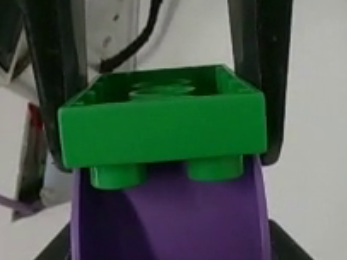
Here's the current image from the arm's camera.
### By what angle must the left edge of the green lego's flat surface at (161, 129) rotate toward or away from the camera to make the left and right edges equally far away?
turn it toward the camera by 2°

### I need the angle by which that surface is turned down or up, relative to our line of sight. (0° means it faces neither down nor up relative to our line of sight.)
down by 19°

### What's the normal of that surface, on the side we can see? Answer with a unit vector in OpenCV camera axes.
x=-0.02, y=0.32, z=-0.95

